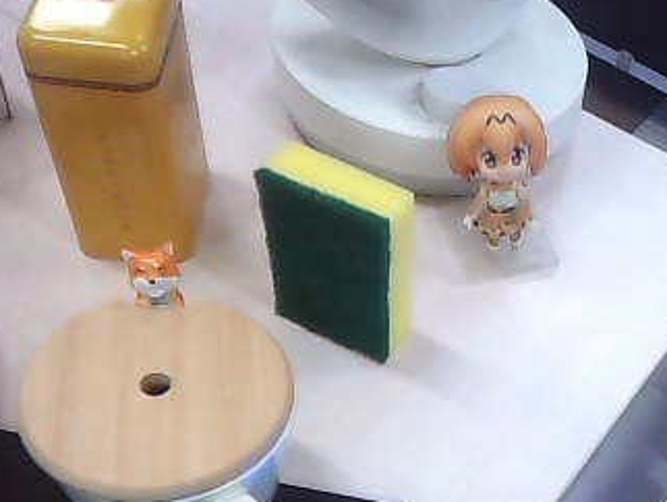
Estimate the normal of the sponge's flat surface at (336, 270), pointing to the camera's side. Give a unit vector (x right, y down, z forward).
(-0.50, 0.60, -0.62)
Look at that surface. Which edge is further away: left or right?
The left edge
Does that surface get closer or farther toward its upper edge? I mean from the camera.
Closer
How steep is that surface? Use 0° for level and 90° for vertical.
90 degrees
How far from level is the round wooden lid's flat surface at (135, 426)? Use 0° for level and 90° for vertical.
1 degree
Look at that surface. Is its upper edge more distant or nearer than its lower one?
More distant
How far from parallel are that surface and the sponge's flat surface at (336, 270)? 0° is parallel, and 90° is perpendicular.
89 degrees
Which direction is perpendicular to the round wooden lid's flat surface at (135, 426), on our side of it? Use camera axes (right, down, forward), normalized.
(-0.02, -0.71, -0.70)
